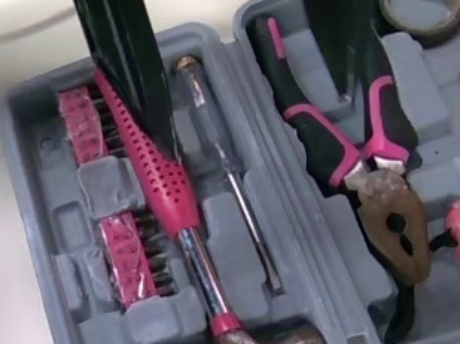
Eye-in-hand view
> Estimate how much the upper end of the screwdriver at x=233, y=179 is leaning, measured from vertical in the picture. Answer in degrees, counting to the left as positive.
22
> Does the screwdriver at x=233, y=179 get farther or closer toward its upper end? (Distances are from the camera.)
Farther
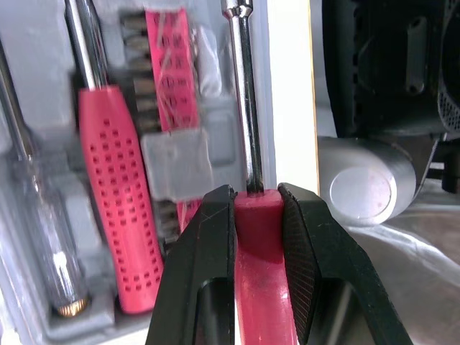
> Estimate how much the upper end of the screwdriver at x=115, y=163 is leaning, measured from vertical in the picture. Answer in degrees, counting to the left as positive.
13
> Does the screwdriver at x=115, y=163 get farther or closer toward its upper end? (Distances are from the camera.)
Closer
